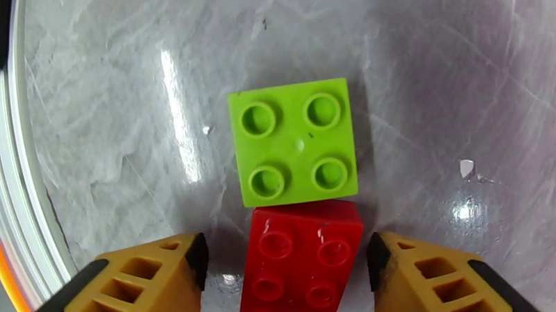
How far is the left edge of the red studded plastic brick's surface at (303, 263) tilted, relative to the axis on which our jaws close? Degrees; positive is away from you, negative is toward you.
3
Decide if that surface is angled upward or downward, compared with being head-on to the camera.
Downward.
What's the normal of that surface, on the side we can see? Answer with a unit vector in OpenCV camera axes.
x=-0.08, y=0.14, z=-0.99
